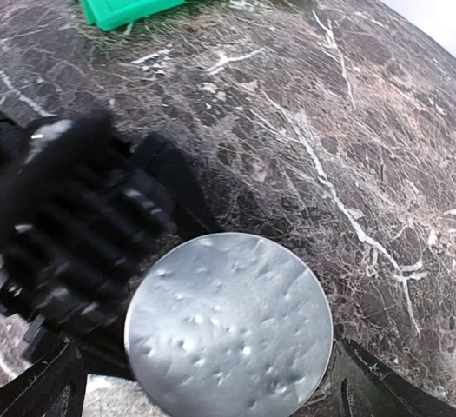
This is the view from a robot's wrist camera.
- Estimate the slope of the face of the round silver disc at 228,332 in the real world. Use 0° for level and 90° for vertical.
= 4°
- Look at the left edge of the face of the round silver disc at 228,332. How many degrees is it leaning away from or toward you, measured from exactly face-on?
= 2° toward me
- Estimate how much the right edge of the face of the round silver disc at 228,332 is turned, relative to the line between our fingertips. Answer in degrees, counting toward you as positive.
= 1
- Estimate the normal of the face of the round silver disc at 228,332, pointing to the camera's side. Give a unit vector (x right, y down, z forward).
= [0.03, -0.43, -0.90]
